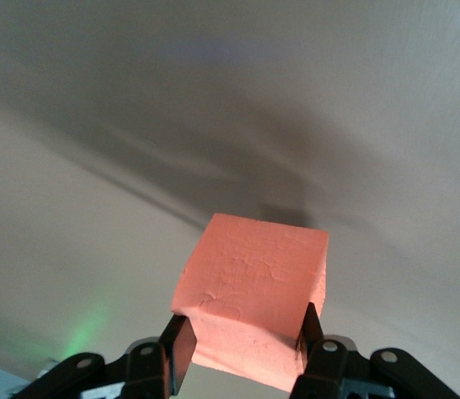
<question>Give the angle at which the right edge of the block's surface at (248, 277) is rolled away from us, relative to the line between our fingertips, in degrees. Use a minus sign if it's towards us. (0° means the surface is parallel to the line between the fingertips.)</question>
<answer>-1</answer>
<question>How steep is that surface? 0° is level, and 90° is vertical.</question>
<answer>87°</answer>
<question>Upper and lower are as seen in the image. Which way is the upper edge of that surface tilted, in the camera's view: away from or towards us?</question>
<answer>away</answer>
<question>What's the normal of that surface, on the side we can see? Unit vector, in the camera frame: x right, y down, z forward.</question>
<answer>[-0.11, -0.76, -0.64]</answer>
